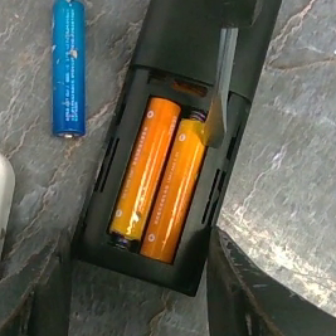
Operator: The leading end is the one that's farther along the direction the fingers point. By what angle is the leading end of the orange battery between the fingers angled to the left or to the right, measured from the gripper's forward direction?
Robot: Right by 21°
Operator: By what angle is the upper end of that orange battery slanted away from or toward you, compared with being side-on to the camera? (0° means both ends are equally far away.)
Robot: Away by 7°
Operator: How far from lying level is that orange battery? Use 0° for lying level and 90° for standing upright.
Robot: 1°
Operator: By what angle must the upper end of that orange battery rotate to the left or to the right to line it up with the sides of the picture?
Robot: Turn it left by 18°
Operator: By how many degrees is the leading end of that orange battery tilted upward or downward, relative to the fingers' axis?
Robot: Up by 34°
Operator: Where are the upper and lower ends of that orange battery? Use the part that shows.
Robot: (167, 99) and (120, 246)
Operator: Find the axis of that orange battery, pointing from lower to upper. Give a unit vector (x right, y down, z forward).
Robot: (0.30, -0.94, 0.15)
